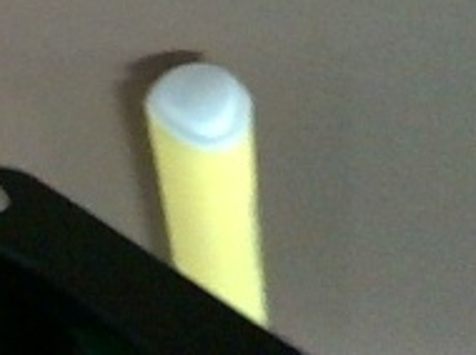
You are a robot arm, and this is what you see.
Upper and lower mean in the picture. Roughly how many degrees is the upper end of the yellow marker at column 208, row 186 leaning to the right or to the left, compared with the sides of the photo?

11° left

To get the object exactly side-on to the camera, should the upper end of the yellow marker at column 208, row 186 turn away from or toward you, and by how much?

turn it 55° away from me

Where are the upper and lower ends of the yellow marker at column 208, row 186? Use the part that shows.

column 184, row 63 and column 234, row 323

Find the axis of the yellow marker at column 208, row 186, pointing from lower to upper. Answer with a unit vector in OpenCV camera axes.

x=-0.05, y=-0.59, z=-0.81

